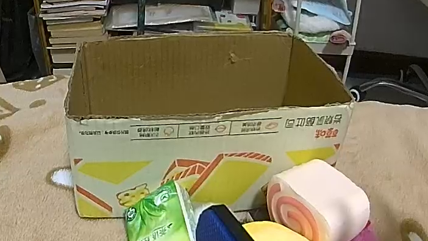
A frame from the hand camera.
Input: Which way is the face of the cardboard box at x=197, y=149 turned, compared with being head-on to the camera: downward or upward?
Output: Down
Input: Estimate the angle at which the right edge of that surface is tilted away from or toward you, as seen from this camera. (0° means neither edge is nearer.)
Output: Away by 13 degrees
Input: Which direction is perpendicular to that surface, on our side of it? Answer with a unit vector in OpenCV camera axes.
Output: x=0.21, y=0.60, z=-0.78
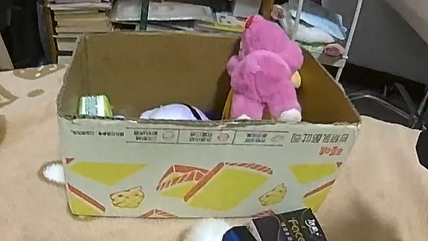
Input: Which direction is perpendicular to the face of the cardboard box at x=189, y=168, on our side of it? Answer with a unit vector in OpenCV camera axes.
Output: x=0.19, y=0.63, z=-0.76
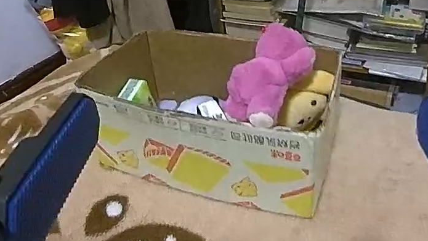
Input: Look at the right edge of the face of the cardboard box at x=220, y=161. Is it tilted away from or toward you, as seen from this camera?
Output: Toward
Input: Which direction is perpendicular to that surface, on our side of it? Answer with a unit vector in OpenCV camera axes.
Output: x=-0.38, y=0.61, z=-0.69
